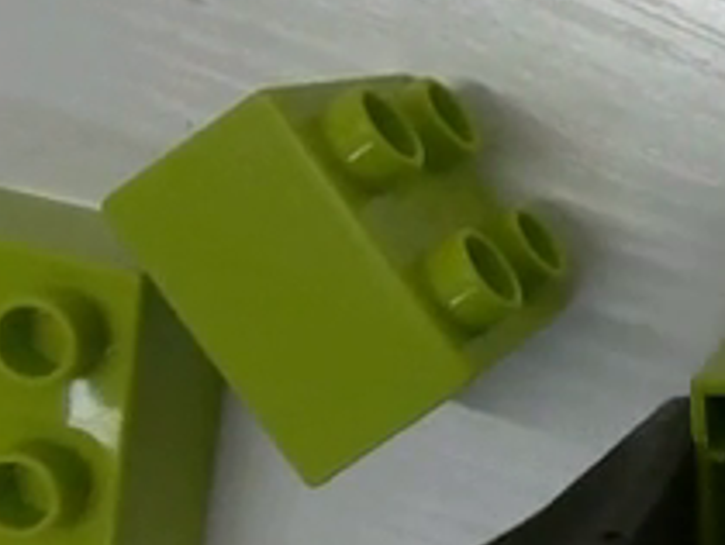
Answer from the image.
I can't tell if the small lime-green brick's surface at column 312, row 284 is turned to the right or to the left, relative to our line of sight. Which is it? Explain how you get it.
Normal (right, down, forward): [-0.38, 0.21, -0.90]
Result: left
